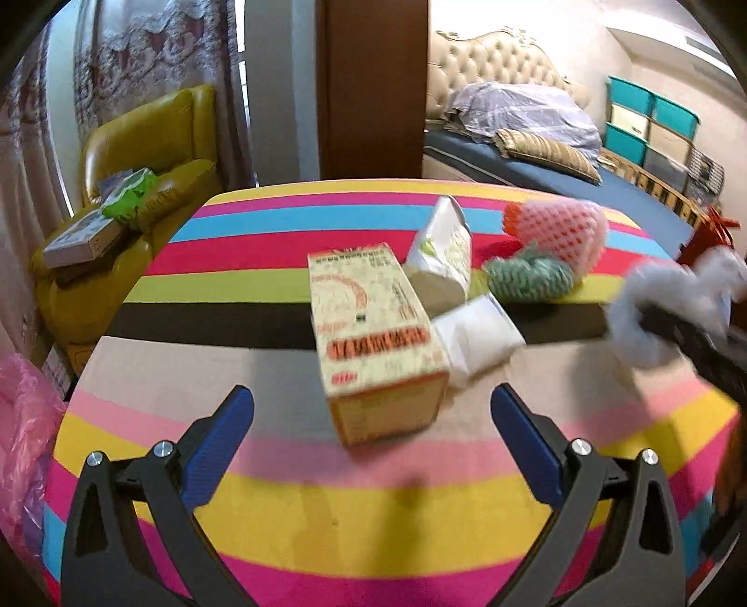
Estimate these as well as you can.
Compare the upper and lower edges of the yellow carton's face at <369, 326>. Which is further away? the upper edge
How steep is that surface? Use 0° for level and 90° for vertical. 2°
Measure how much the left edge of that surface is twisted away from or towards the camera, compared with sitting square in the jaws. 0°
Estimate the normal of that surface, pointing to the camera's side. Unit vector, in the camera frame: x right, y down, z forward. [0.01, -0.75, -0.67]
